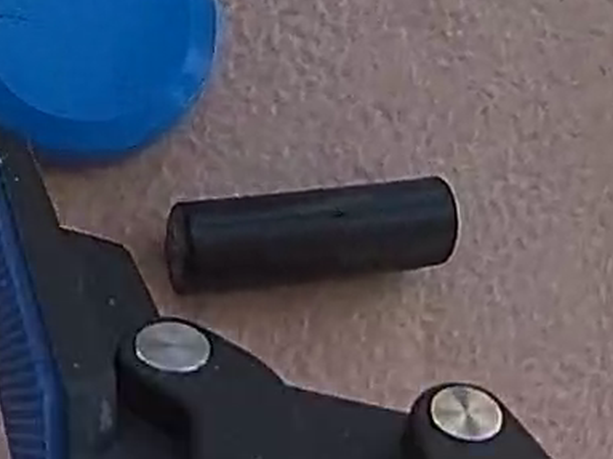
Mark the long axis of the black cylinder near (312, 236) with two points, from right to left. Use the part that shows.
(459, 213) and (164, 253)
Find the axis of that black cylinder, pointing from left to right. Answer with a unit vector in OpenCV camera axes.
x=0.92, y=-0.09, z=0.39
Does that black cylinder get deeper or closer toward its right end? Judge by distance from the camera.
deeper
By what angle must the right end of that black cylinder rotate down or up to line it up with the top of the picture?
turn it 8° down
